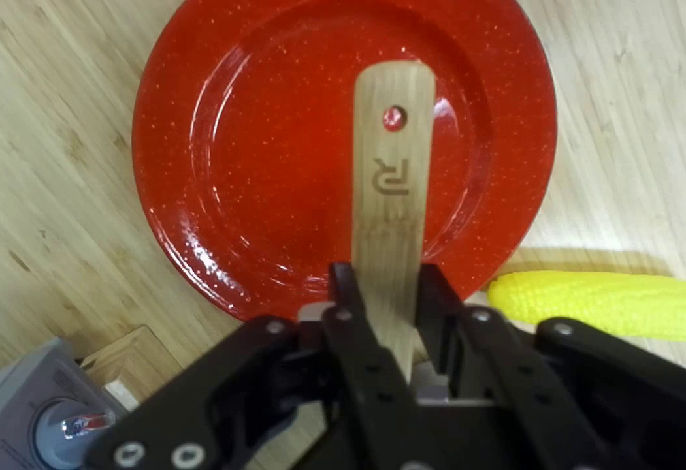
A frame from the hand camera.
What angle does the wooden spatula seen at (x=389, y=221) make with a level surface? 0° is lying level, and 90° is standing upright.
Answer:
5 degrees
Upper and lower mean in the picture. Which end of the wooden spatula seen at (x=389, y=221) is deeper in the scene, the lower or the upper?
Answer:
lower
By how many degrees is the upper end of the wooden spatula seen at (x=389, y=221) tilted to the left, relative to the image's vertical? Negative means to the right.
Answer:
0
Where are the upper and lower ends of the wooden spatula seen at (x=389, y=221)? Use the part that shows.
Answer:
(x=390, y=61) and (x=387, y=377)
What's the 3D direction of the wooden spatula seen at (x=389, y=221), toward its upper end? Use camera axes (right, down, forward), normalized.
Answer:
x=-0.02, y=-0.95, z=-0.31
